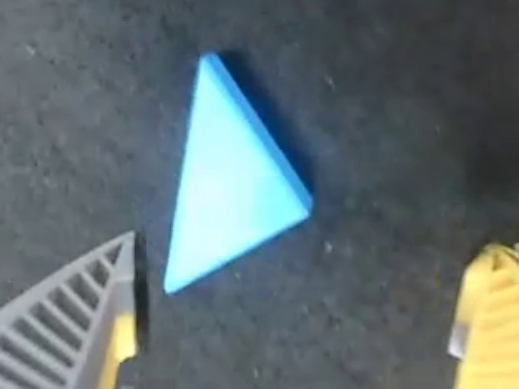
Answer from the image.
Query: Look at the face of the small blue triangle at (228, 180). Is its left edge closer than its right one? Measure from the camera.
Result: no
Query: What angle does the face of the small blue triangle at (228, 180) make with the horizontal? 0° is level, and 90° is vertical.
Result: 4°
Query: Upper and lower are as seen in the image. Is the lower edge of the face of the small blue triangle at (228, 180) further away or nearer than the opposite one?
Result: further away
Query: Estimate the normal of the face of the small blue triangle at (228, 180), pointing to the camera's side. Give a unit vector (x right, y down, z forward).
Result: [-0.21, 0.35, -0.91]
